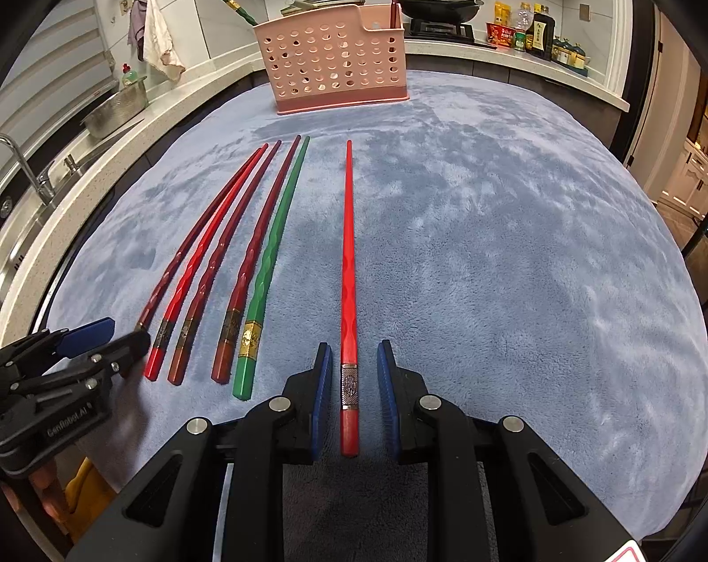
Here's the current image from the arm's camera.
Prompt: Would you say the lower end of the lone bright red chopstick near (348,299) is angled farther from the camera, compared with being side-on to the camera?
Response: no

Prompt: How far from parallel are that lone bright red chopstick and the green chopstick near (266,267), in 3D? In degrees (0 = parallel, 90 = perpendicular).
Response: 2°

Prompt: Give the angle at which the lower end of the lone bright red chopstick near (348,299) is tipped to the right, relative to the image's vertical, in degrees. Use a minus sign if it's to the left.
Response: 0

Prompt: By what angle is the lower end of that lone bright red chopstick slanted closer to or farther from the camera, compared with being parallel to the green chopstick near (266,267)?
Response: 1° closer

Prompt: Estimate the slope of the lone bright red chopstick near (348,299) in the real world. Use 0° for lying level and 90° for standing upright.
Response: 1°

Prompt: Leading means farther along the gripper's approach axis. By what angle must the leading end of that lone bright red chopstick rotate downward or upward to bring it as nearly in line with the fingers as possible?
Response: turn it 40° down

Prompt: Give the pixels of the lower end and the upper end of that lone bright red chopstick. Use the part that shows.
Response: (350,457) and (349,140)

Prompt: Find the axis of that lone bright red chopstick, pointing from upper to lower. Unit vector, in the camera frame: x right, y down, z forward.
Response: [0.01, 0.81, -0.58]

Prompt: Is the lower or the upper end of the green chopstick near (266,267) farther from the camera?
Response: upper

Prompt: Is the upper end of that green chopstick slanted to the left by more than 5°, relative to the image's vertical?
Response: no

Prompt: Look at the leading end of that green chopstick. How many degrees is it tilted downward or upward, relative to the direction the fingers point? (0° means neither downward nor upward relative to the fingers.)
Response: 41° up

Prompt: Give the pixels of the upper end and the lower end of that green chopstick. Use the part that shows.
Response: (307,137) and (240,400)

